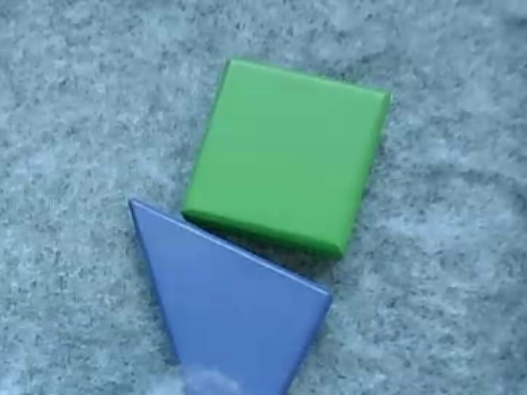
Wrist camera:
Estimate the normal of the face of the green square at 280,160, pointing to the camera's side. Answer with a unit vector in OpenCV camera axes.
(-0.06, -0.35, -0.94)
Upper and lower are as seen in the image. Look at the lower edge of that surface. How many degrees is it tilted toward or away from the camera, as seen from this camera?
23° toward
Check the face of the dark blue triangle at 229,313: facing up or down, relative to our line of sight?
up
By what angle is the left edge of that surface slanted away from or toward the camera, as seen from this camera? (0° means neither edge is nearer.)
7° away
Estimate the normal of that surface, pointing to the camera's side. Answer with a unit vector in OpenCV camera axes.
(-0.08, -0.34, -0.94)
